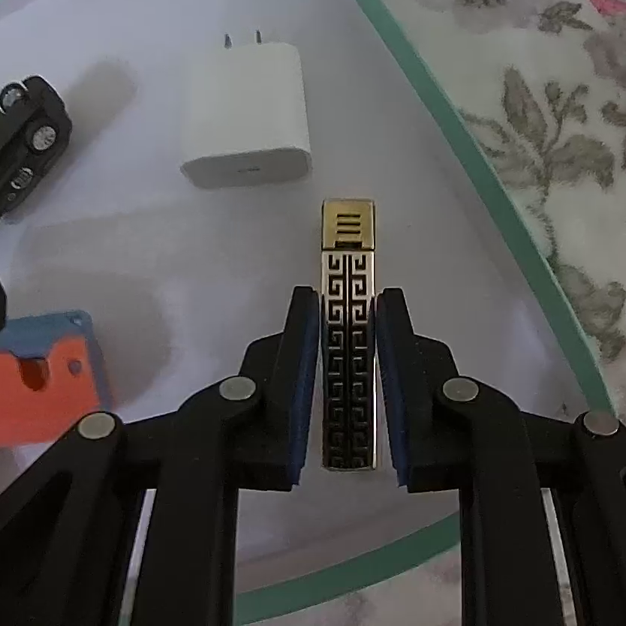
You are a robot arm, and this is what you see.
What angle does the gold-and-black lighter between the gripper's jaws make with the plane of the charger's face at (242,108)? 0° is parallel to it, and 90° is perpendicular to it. 0°.
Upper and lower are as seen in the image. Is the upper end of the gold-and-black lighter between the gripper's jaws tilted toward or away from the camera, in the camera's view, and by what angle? 3° away.
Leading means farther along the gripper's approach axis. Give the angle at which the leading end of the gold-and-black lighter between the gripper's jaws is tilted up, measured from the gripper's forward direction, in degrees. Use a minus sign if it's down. 53
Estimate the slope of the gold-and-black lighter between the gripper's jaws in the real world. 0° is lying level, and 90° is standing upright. 0°.
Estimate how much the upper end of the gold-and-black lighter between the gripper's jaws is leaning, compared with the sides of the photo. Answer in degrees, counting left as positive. 1
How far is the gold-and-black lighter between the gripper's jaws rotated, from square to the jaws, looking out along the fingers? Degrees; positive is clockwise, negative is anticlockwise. -2
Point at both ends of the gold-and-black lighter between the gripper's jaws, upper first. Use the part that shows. (346,200) and (353,471)
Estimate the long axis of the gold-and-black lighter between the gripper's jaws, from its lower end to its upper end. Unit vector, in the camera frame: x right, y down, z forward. x=0.00, y=-0.99, z=0.11
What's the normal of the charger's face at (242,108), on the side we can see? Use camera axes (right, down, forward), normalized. x=-0.01, y=-0.10, z=-0.99
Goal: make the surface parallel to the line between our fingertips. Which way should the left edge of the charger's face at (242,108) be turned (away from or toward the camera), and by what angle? Turn it 3° away from the camera.
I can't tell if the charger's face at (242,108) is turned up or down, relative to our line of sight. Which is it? Up.
